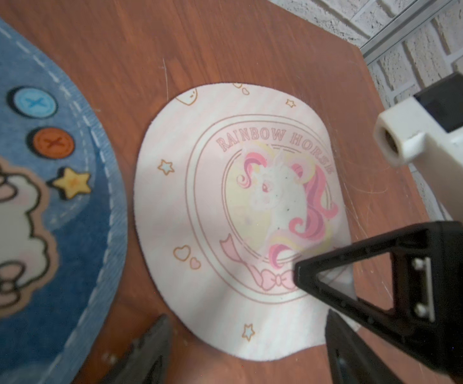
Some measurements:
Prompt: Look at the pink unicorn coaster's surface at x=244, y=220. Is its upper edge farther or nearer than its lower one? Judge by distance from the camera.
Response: farther

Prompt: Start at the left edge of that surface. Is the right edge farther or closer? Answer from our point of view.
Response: farther

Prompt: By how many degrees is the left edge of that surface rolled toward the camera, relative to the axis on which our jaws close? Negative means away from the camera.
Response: 35

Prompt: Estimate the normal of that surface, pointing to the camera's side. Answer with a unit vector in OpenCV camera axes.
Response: x=0.50, y=-0.28, z=-0.82

